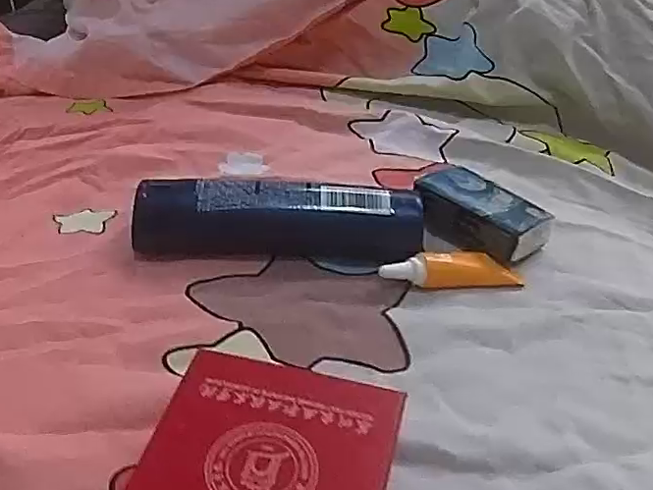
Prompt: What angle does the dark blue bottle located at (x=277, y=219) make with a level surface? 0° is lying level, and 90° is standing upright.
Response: 1°

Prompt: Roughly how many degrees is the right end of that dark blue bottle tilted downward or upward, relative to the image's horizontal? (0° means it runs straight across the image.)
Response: down by 3°

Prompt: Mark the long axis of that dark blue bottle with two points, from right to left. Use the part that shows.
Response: (x=423, y=231) and (x=132, y=216)

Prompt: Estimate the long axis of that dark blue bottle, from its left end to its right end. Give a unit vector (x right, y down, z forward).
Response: [1.00, 0.06, 0.03]

